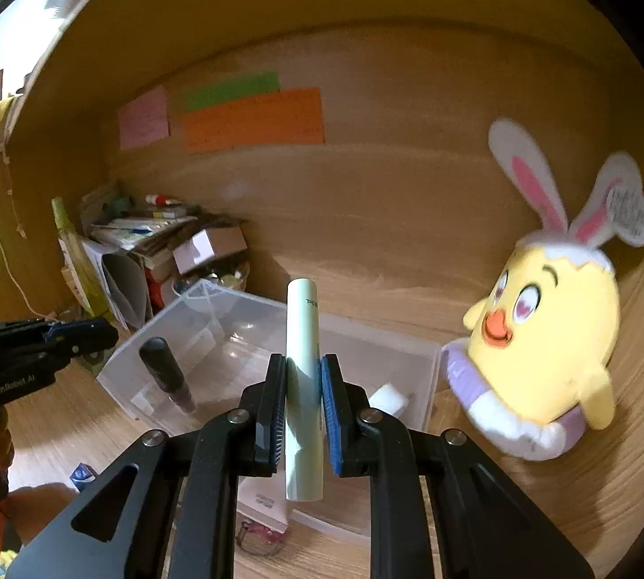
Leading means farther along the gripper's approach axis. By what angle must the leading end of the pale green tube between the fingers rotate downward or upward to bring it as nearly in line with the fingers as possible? Turn it 43 degrees downward
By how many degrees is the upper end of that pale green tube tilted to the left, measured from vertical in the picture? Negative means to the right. 0
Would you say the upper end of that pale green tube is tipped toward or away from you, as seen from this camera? Away from me
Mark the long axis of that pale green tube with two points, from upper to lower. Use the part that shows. (x=303, y=278) and (x=304, y=502)
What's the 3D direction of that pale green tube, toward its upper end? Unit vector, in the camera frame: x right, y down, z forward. x=-0.04, y=-0.83, z=0.56
